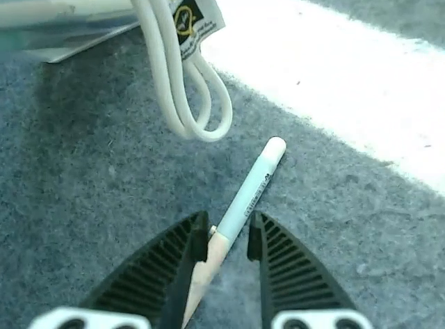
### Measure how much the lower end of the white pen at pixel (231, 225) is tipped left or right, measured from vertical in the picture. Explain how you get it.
Ends: lower (176, 324); upper (280, 138)
Result: 29° left.

